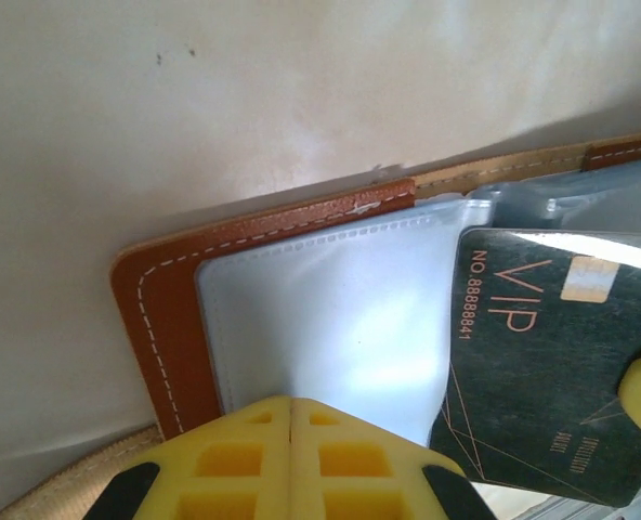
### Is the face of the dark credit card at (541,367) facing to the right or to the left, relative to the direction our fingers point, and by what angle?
7° left

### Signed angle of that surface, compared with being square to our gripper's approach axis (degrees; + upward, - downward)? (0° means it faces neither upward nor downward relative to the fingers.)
-3

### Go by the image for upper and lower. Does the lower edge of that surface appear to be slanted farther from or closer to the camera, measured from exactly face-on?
farther

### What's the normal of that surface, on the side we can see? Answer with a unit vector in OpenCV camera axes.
(-0.07, 0.48, -0.88)

